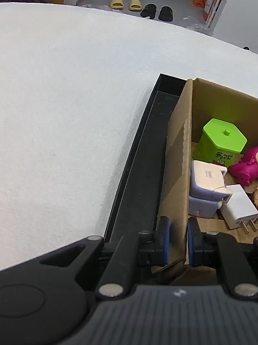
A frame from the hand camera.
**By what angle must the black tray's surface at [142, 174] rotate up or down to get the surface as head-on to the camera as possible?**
Turn it down by 32°.

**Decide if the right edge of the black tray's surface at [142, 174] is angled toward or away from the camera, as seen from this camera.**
Away.

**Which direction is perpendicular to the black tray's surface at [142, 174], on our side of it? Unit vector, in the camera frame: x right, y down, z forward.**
(0.07, -0.54, -0.84)

